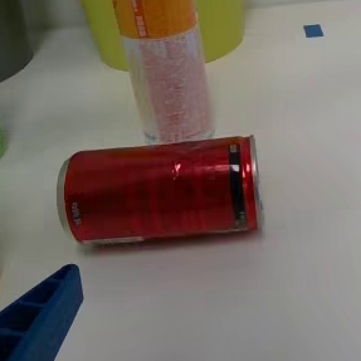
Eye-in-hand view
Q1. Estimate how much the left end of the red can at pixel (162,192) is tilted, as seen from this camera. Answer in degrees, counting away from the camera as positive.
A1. 13

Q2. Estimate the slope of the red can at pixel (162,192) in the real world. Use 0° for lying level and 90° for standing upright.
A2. 1°.

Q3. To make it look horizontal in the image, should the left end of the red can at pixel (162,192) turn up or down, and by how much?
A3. Turn it 5° up.

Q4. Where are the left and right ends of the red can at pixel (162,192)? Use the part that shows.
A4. (57,202) and (259,183)

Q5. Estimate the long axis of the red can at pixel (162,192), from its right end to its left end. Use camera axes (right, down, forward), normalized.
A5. (-0.98, 0.09, 0.18)

